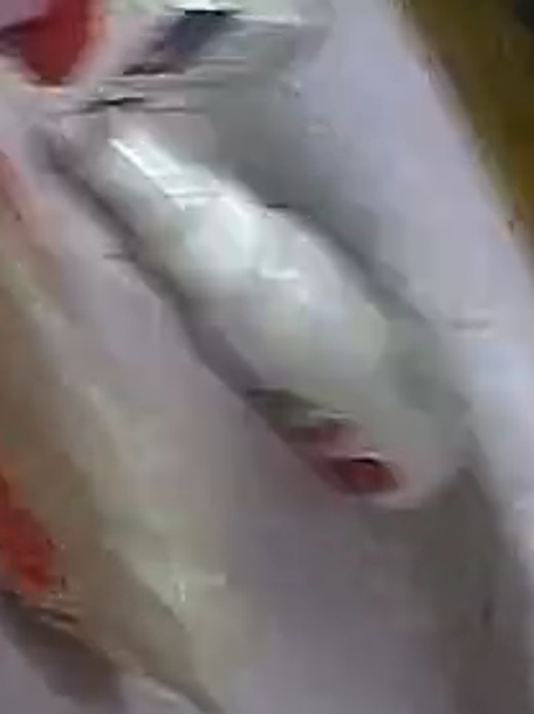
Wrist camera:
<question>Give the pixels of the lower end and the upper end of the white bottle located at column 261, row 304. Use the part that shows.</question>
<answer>column 415, row 512 and column 92, row 108</answer>
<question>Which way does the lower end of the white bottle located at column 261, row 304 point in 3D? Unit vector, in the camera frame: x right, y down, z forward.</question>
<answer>(0.62, 0.69, 0.38)</answer>
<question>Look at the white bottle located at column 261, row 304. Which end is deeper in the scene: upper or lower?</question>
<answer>lower</answer>
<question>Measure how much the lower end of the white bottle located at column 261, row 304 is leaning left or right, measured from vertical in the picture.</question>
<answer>39° right</answer>
